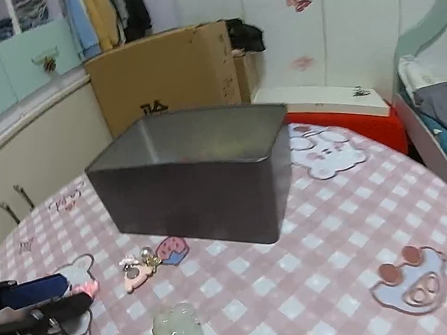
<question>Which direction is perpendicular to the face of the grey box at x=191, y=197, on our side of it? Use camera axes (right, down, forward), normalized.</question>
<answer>[-0.28, 0.55, -0.79]</answer>
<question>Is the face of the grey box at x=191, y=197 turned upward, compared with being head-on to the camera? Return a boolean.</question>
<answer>False</answer>
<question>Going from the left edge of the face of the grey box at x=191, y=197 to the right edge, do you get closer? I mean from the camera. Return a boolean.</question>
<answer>True</answer>
